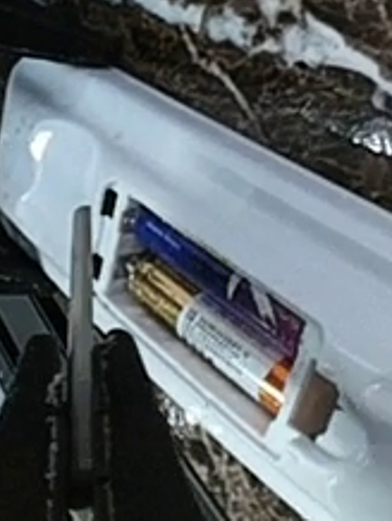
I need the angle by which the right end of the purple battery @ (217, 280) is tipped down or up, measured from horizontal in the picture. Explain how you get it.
Ends: right (305, 341); left (130, 217)
Result: 35 degrees down.

